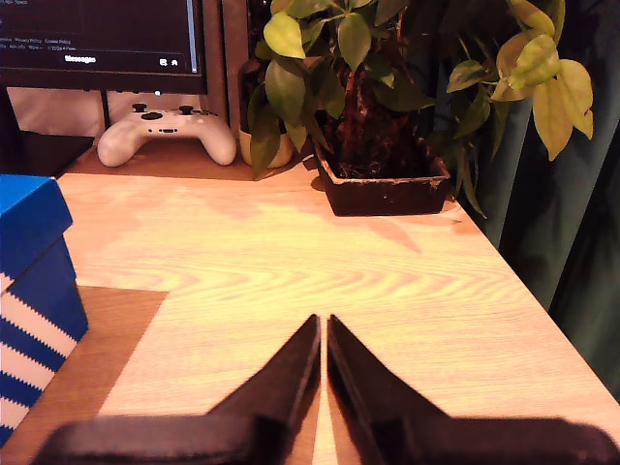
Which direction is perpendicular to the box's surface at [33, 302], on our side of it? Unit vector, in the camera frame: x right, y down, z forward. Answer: (0.99, 0.15, -0.01)
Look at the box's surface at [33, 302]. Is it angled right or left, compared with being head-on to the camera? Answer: right
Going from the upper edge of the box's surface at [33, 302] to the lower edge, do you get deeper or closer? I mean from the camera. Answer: deeper
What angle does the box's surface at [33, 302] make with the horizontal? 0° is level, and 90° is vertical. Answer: 86 deg
